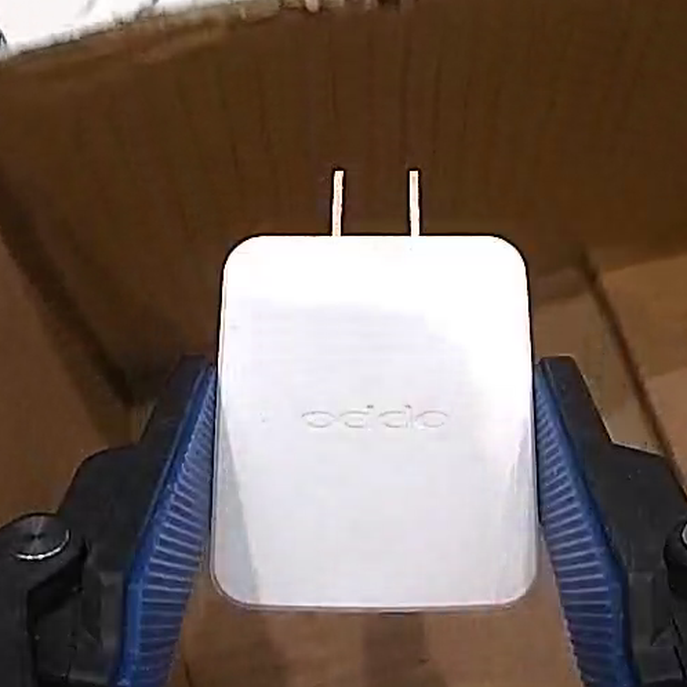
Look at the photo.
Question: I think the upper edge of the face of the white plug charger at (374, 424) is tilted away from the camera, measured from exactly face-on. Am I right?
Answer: yes

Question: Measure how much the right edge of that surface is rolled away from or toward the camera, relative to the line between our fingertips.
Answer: 0°

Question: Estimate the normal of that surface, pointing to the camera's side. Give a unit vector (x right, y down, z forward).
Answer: (-0.02, -0.23, -0.97)

